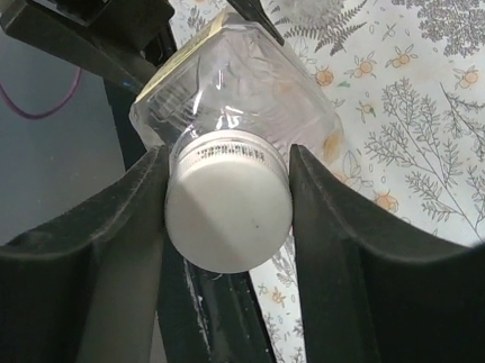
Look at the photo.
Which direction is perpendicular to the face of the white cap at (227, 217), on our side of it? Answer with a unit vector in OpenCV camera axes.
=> (0.06, 0.45, -0.89)
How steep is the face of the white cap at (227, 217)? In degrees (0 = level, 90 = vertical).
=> 49 deg.
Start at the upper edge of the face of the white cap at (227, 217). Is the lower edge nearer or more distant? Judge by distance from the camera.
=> More distant.
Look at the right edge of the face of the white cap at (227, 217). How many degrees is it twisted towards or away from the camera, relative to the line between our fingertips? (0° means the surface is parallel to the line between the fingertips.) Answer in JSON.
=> {"direction": "away", "degrees": 3}
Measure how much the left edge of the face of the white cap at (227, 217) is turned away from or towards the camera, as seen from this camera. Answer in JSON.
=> {"direction": "towards", "degrees": 2}
